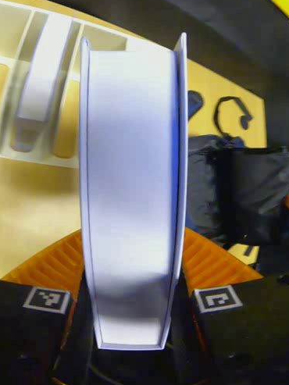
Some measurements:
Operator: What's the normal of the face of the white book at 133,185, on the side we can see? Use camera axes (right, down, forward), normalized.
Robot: [0.09, 0.23, -0.97]
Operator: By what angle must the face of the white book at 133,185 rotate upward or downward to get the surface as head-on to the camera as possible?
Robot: turn it up by 11 degrees
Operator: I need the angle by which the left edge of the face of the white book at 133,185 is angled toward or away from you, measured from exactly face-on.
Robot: toward by 3 degrees
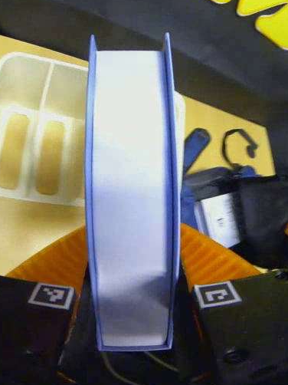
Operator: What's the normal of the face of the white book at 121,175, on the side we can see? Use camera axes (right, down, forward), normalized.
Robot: [0.08, 0.06, -1.00]
